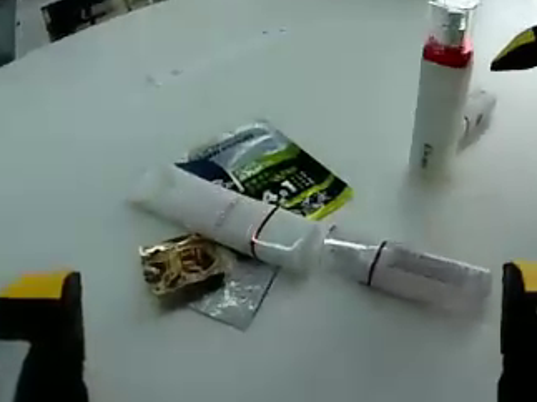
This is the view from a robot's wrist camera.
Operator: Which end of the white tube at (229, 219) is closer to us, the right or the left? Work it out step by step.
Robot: Ends: left (141, 179); right (320, 253)
Axis, right to left (right, down, forward): x=-0.81, y=-0.27, z=0.53
Result: the right end
